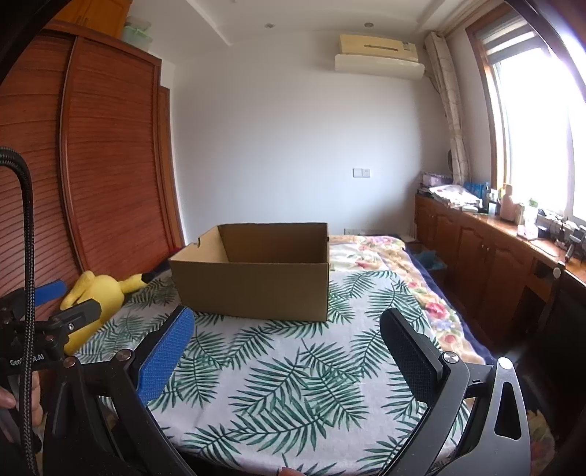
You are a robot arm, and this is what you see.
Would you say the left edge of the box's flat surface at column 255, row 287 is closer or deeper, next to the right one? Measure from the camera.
deeper
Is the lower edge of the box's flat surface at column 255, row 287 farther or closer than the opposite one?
farther
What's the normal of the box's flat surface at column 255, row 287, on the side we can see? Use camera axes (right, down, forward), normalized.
x=-0.12, y=0.38, z=-0.92
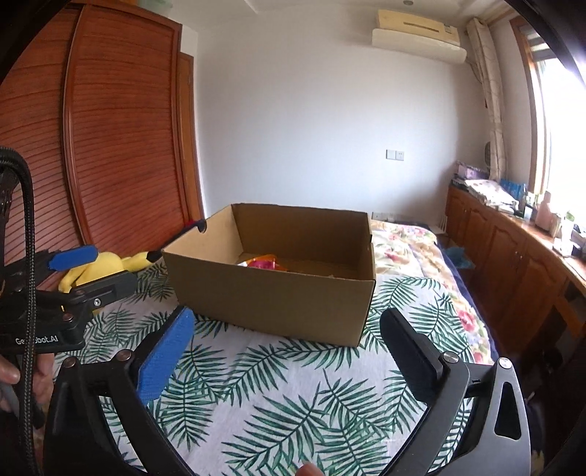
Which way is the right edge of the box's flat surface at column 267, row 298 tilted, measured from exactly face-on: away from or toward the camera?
toward
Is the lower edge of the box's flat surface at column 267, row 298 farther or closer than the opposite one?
farther
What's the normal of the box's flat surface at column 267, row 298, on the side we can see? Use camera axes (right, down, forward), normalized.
x=-0.24, y=0.46, z=-0.85
